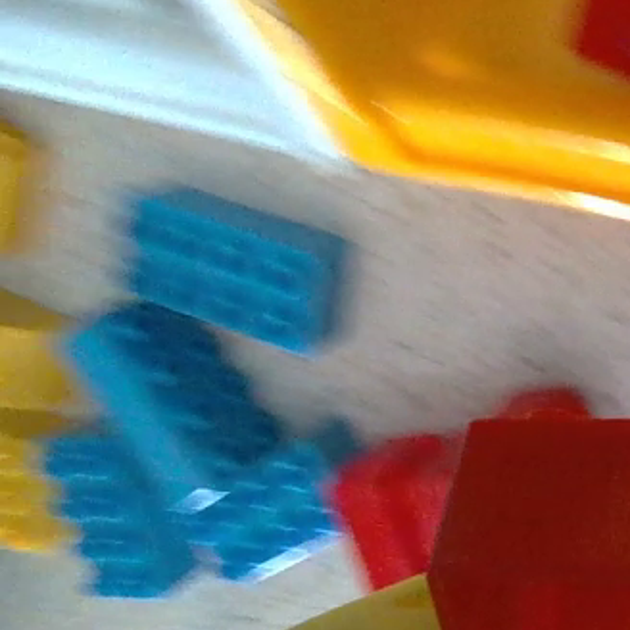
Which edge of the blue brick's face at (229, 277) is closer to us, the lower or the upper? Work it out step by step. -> Normal (right, down, forward): [-0.56, 0.26, -0.79]
Result: The upper edge
